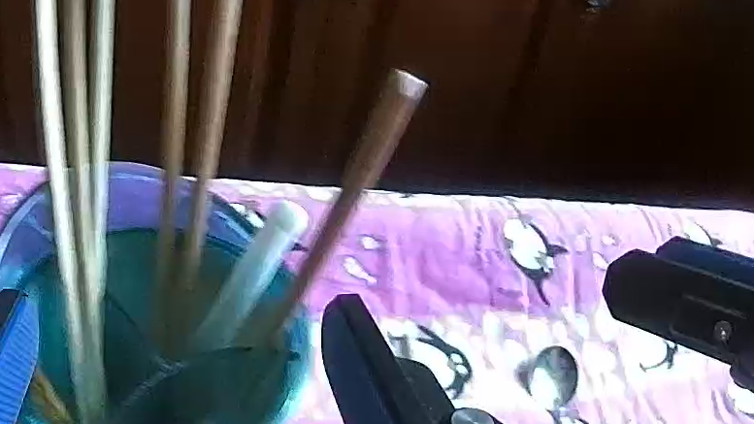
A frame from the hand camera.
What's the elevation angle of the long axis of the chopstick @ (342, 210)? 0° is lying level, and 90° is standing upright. 58°
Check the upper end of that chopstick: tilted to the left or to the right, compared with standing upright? Right
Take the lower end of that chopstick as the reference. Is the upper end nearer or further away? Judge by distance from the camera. Nearer
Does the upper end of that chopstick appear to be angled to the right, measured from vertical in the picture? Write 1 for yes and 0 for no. 1
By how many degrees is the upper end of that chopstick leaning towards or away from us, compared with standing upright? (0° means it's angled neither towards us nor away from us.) Away by 30°
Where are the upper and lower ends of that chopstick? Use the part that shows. (413, 75) and (265, 342)
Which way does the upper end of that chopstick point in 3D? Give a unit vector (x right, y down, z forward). [0.49, -0.86, -0.17]
